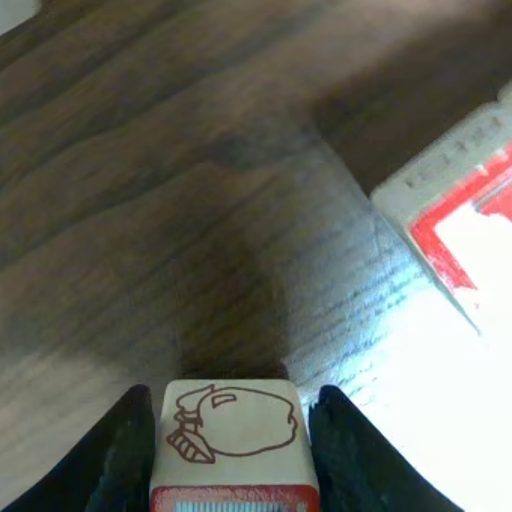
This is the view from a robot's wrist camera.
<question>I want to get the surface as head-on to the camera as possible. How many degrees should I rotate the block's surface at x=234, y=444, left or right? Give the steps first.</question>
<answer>Normal (right, down, forward): (-0.03, -0.93, -0.37)
Result: turn it 3° right</answer>
